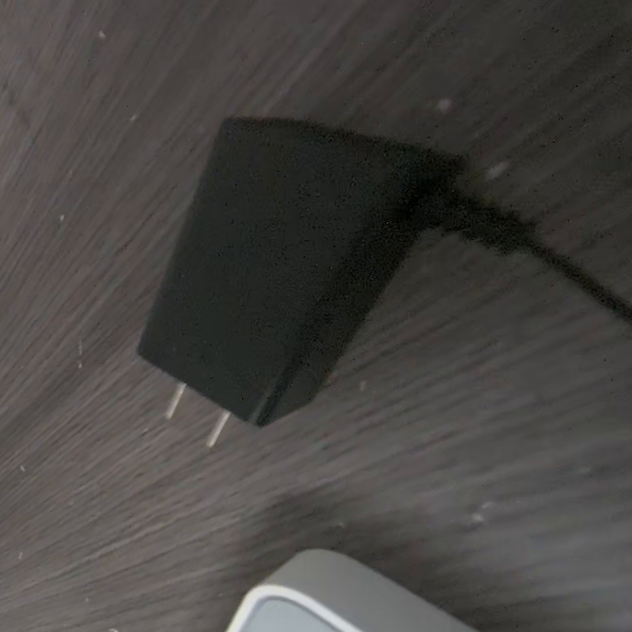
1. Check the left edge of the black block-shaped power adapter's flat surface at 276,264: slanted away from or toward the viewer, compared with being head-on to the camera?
Away from the viewer.
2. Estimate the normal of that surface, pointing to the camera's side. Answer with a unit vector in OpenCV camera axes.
[-0.38, 0.12, -0.92]
